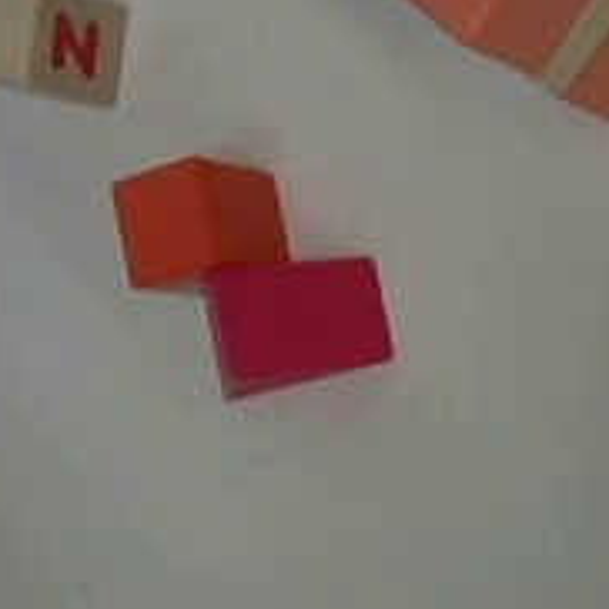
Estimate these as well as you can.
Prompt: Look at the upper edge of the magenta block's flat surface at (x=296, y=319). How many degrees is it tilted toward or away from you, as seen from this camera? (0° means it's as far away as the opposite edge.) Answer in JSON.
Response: {"direction": "away", "degrees": 11}

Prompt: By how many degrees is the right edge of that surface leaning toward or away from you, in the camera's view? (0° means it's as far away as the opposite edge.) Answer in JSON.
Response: {"direction": "away", "degrees": 5}

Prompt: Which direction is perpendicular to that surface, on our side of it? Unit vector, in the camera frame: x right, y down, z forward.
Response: (0.09, -0.21, -0.97)

